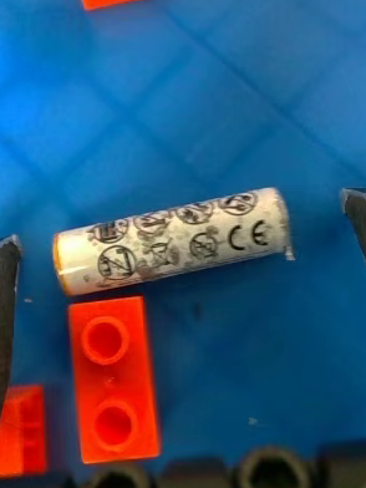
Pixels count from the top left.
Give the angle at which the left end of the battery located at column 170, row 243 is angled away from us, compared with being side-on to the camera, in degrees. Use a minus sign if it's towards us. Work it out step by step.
Ends: left column 55, row 269; right column 288, row 217
Axis, right to left (right, down, forward): (-0.97, 0.22, -0.01)
Result: 1
